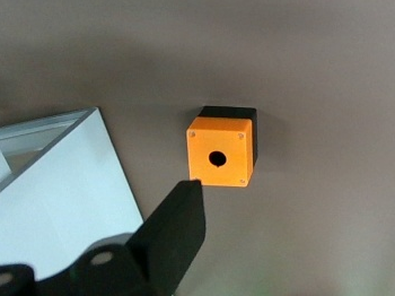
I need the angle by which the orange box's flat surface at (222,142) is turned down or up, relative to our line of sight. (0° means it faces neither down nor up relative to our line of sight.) down by 32 degrees
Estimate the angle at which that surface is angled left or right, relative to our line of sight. left by 17 degrees
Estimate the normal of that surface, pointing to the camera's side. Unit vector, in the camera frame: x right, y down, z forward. x=-0.30, y=0.51, z=-0.81
